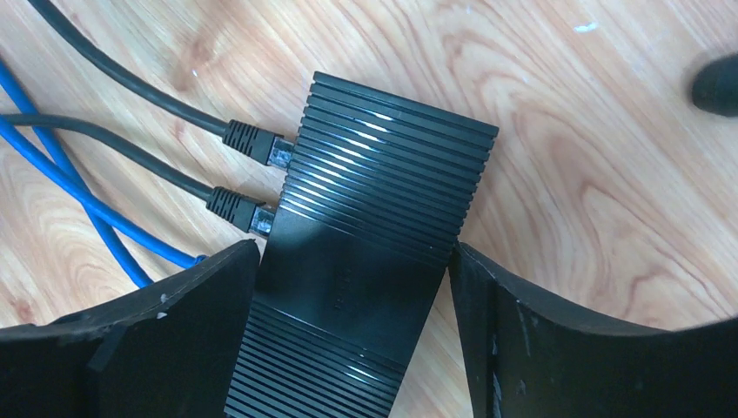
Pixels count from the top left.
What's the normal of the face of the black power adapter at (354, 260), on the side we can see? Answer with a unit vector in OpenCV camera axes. [-0.17, 0.10, -0.98]
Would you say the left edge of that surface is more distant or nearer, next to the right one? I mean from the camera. more distant
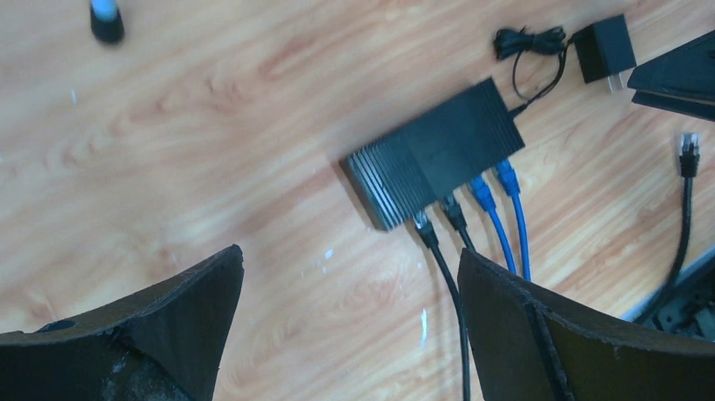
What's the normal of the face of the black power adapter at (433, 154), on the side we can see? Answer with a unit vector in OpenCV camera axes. [0.21, 0.00, -0.98]
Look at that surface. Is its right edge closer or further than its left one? further
